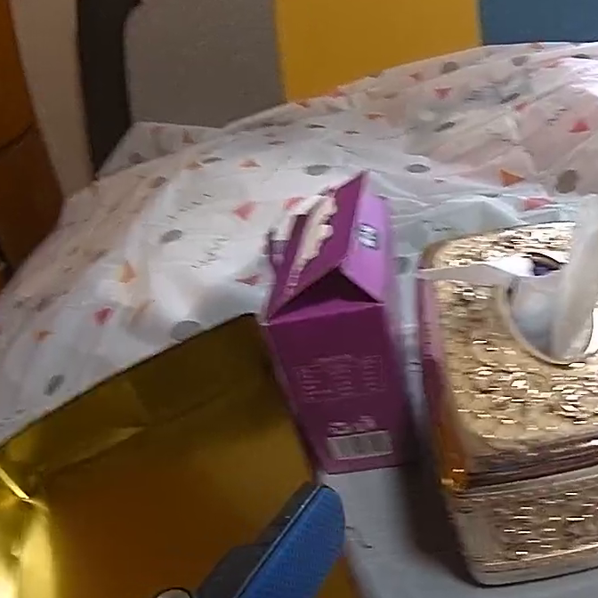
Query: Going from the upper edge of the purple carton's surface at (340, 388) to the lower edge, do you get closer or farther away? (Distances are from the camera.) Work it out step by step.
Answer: Normal (right, down, forward): [-0.10, 0.57, -0.82]
Result: farther away
